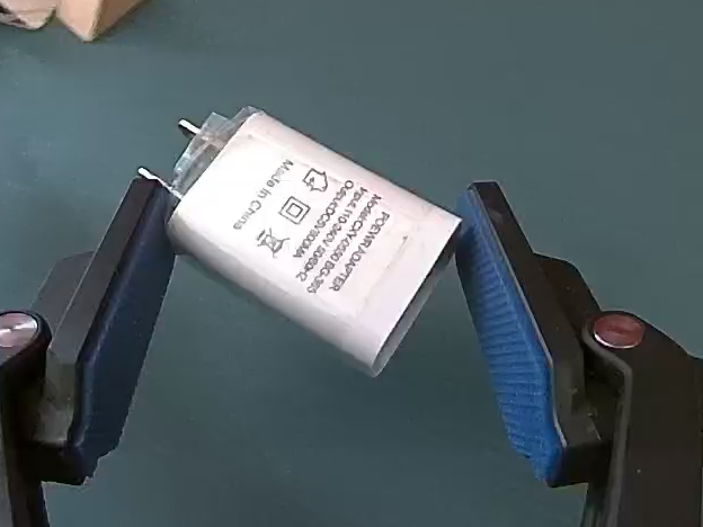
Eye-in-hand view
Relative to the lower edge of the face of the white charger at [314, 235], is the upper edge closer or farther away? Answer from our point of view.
Farther away

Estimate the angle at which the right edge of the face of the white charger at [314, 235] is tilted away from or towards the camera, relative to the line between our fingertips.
4° towards

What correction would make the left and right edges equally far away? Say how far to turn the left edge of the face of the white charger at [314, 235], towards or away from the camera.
Turn it 4° towards the camera

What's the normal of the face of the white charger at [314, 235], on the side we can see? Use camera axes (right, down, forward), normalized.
[-0.02, -0.28, -0.96]

